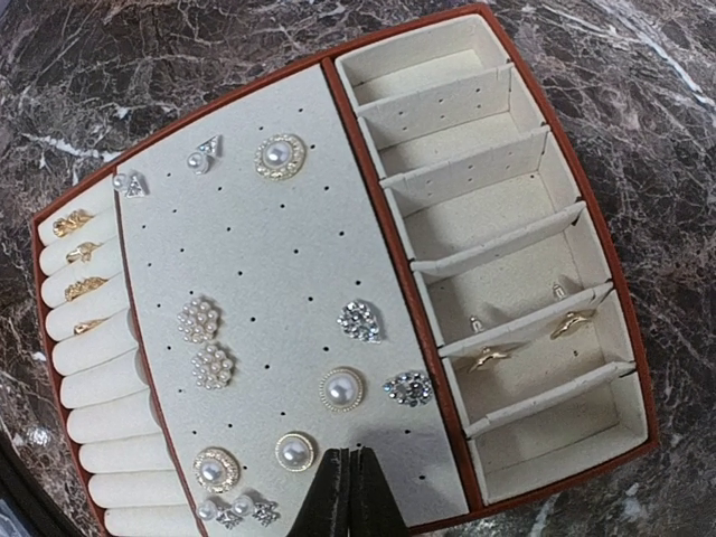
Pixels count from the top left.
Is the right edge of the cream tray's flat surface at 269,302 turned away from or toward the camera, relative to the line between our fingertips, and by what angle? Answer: toward by 12°
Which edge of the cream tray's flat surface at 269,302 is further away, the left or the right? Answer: left
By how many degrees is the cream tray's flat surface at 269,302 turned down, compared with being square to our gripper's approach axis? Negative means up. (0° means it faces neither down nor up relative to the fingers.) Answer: -32
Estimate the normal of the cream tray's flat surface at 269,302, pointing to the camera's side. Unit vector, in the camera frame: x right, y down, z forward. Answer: [-0.20, -0.12, -0.97]
